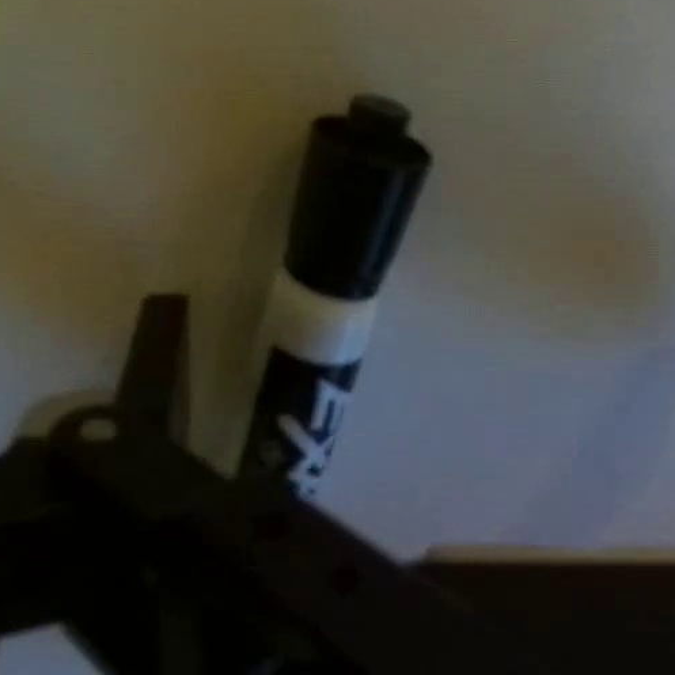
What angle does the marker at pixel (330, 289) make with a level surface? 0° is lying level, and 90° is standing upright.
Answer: 3°
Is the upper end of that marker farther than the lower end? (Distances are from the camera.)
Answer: No
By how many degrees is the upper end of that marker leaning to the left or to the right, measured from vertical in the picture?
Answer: 14° right
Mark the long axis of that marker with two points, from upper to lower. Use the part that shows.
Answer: (379, 96) and (279, 490)
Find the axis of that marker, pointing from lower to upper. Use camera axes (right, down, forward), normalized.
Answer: [0.23, -0.85, -0.47]
